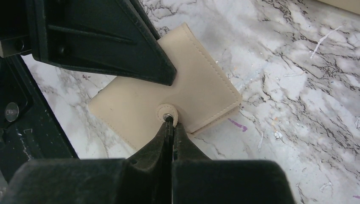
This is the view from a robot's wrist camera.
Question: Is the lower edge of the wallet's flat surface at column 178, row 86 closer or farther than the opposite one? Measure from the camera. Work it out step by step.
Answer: Normal (right, down, forward): [-0.07, 0.43, -0.90]
Result: farther

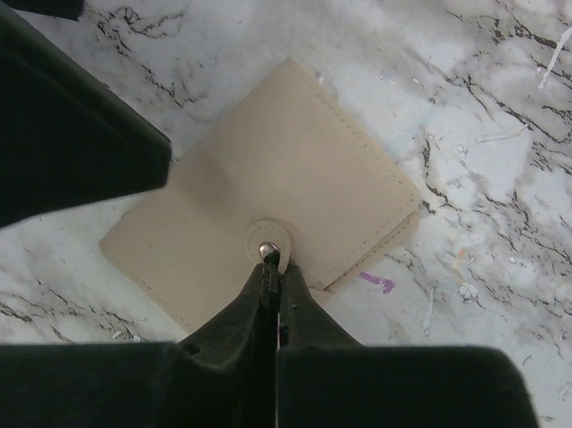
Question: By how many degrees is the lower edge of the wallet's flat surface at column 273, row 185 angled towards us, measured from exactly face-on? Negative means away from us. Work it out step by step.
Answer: Normal (right, down, forward): [-0.13, 0.11, -0.99]
Result: -3

